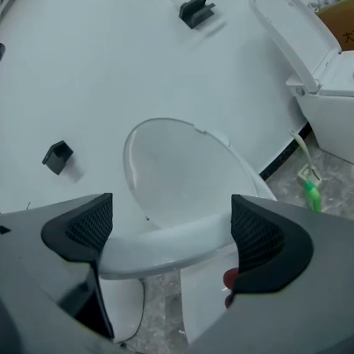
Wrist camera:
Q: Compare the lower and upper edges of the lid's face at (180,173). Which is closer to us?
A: Upper.
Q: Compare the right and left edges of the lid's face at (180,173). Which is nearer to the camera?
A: Right.
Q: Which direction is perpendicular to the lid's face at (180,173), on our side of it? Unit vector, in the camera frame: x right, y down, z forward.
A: [-0.16, 0.44, -0.88]
